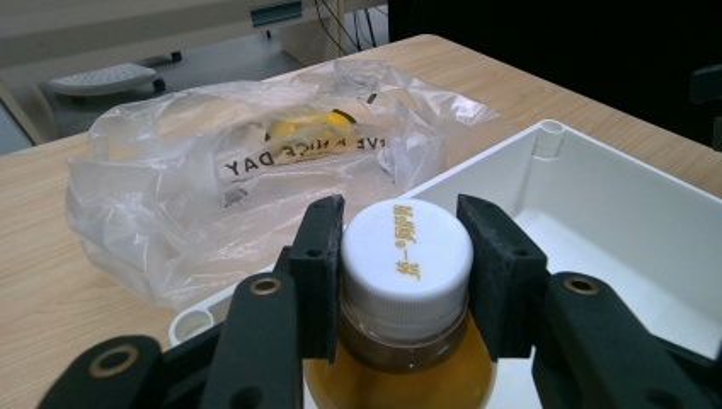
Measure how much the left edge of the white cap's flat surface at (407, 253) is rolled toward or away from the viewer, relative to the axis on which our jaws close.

Away by 1°

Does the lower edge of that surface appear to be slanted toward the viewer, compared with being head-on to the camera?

Yes

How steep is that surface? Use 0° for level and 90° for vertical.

5°

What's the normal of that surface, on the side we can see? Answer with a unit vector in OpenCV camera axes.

x=-0.01, y=-0.78, z=-0.63

